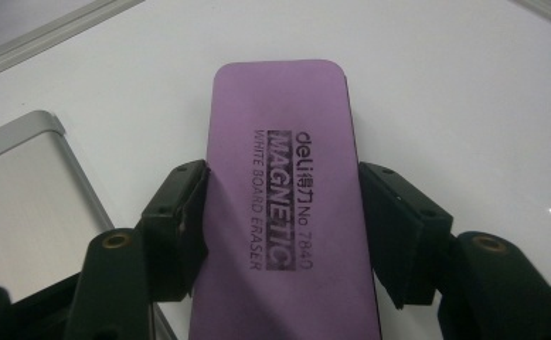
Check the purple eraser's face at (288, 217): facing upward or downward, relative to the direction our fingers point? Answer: up
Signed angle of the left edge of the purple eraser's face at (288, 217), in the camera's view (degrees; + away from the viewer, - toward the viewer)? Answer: -2
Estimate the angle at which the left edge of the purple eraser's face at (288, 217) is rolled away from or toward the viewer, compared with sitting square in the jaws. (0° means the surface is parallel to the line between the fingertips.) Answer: 5 degrees away
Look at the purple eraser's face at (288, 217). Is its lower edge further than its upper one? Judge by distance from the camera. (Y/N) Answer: N
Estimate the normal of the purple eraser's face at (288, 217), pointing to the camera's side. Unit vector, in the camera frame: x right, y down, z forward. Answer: (0.00, -0.38, -0.93)
